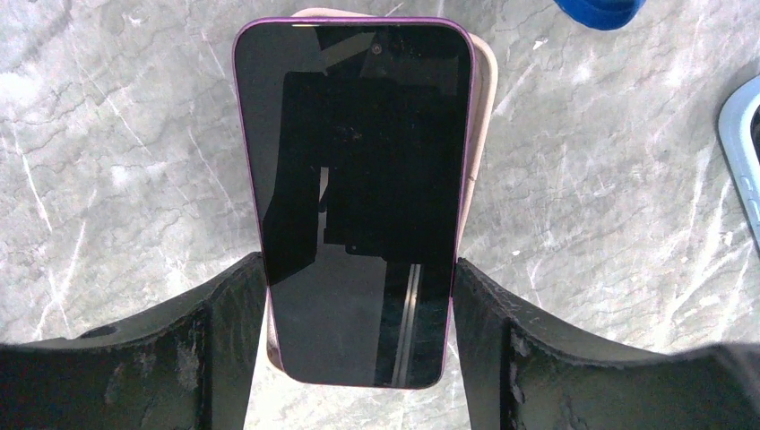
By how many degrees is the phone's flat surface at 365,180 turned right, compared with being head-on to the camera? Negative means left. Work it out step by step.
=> Normal (right, down, forward): (-0.07, 0.46, -0.88)
Result: -7
